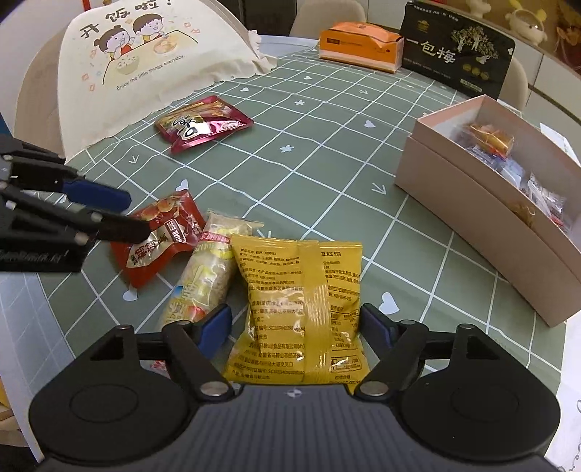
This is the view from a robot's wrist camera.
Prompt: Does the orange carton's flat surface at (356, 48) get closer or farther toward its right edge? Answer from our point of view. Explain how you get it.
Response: Normal (right, down, forward): x=-0.50, y=0.66, z=-0.57
Result: closer

